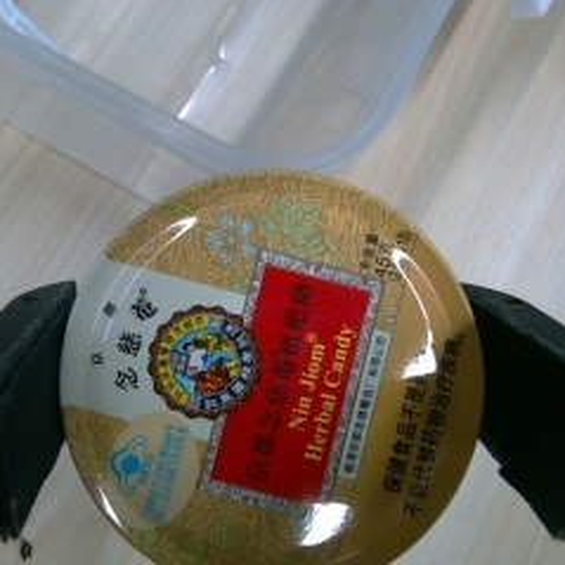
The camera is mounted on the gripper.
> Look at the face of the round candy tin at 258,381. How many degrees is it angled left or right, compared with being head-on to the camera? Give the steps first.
Normal (right, down, forward): (0.11, -0.04, -0.99)
Result: 4 degrees right
